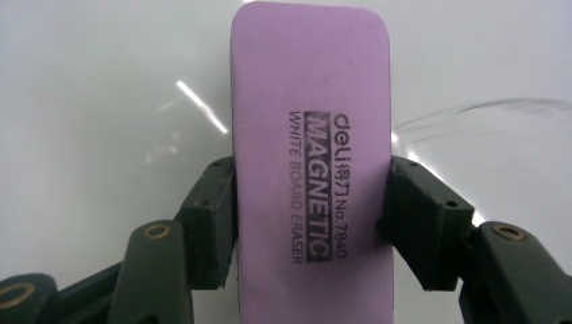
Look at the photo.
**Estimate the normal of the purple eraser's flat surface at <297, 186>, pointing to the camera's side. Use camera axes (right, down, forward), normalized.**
(0.13, 0.06, -0.99)

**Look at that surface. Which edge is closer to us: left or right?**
the left edge

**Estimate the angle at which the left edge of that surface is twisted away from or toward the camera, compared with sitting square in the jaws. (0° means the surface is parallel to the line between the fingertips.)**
7 degrees toward the camera

